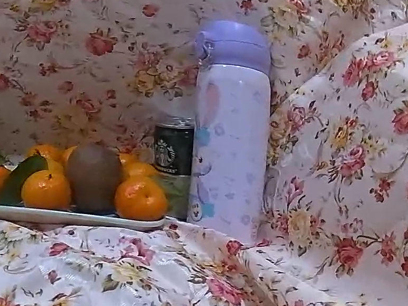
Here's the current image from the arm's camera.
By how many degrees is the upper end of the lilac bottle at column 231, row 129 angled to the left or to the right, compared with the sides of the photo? To the right by 3 deg
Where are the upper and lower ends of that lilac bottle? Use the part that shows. column 233, row 20 and column 220, row 239
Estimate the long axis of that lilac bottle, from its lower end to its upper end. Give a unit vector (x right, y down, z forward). (0.10, -1.00, 0.00)
